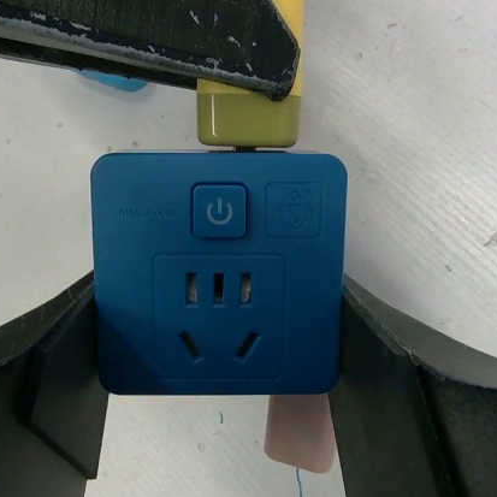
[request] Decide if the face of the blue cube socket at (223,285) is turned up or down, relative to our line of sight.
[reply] Down.
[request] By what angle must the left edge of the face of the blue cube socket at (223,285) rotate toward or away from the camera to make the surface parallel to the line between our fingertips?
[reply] 0°.
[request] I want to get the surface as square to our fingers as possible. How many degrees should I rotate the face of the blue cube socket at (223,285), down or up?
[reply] Turn it 44° down.
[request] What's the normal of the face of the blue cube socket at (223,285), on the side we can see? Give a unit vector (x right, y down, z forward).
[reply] [0.04, 0.16, -0.99]
